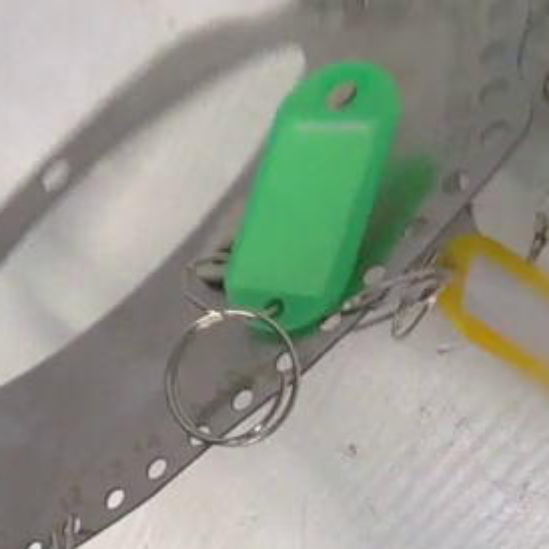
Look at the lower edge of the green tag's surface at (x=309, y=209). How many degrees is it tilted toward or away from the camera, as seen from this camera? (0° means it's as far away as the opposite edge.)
toward by 4°
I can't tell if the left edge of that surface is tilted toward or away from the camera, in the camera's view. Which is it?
away
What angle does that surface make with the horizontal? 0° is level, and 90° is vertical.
10°
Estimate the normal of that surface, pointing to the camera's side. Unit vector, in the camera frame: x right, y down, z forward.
(-0.31, 0.00, -0.95)
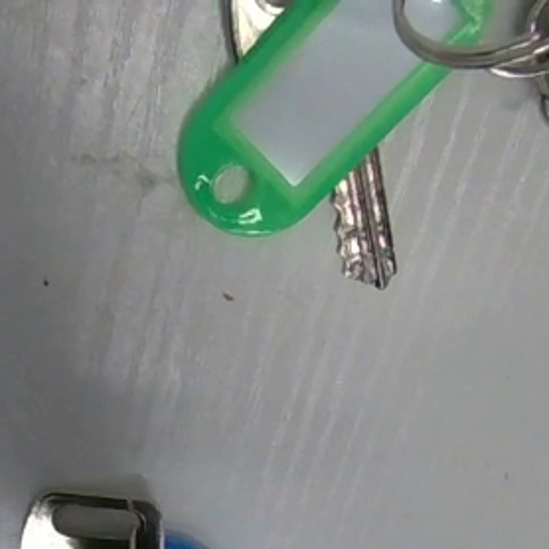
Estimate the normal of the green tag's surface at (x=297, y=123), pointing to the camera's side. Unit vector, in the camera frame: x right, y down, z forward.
(0.34, 0.26, -0.90)
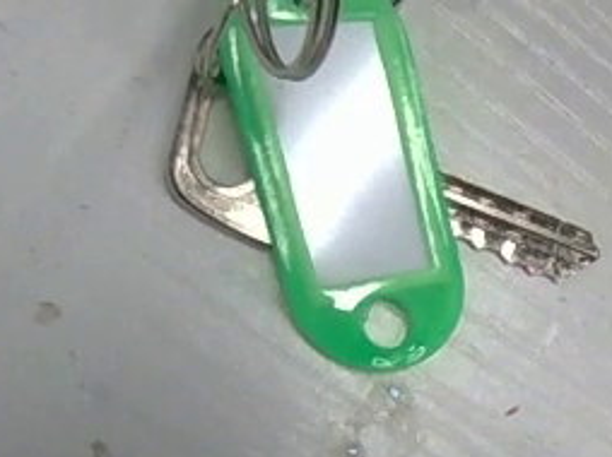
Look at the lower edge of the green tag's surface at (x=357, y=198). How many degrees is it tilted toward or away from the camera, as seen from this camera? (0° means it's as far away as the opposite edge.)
toward by 12°
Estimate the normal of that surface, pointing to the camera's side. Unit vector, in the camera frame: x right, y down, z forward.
(0.07, -0.17, -0.98)
